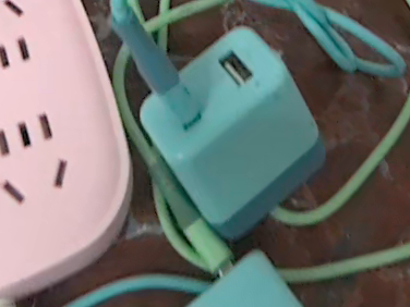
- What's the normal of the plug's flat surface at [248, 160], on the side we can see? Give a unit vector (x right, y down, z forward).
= x=0.47, y=0.59, z=-0.66
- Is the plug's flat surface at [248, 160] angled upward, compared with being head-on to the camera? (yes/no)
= no
